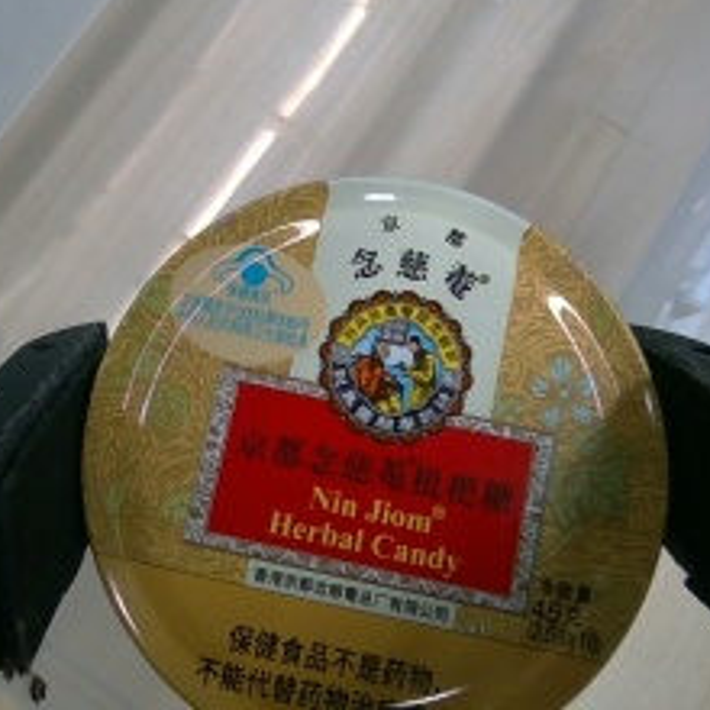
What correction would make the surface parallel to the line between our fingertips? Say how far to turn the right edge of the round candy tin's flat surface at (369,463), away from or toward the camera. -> turn it away from the camera by 1°
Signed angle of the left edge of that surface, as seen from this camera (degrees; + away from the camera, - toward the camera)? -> -5
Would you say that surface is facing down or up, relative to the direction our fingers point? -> up
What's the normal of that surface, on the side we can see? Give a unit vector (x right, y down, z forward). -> [0.06, -0.04, -1.00]
